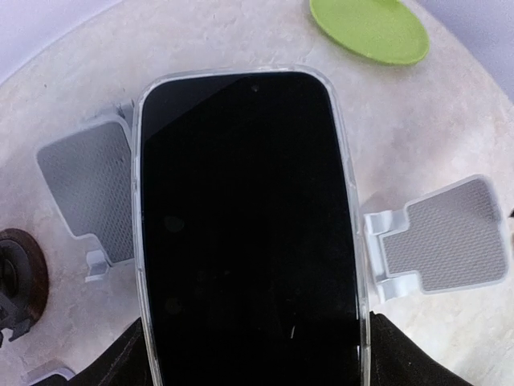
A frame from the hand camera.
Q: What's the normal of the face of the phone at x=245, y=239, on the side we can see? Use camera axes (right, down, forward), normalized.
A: x=0.05, y=-0.17, z=-0.98
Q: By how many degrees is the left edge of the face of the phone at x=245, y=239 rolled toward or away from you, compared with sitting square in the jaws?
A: toward by 4°
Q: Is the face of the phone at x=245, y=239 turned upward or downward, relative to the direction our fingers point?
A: up
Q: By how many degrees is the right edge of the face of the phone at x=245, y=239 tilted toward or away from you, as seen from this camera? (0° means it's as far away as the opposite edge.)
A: away by 1°
